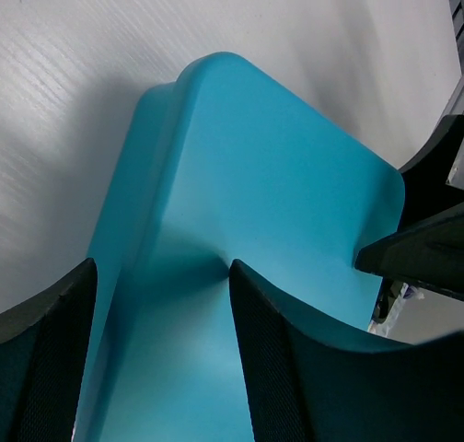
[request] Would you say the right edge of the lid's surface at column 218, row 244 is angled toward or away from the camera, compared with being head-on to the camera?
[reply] away
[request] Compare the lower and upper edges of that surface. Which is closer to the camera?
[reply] upper
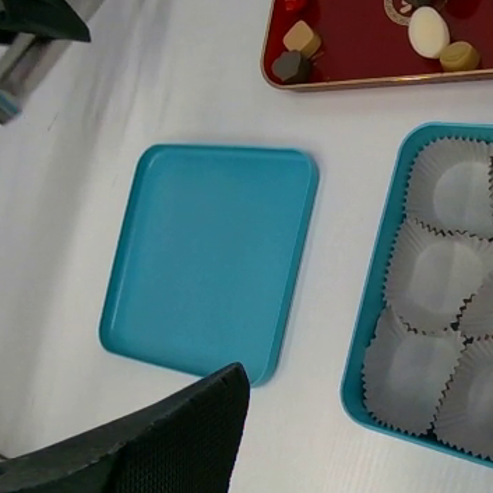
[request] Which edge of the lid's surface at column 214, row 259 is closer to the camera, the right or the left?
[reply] right
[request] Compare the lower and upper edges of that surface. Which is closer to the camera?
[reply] lower
